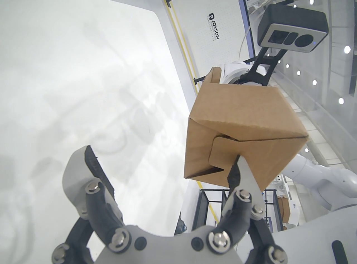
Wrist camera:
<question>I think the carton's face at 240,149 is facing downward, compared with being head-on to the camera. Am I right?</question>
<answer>Yes</answer>
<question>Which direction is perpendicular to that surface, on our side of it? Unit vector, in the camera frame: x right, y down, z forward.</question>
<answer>(-0.23, 0.58, -0.78)</answer>
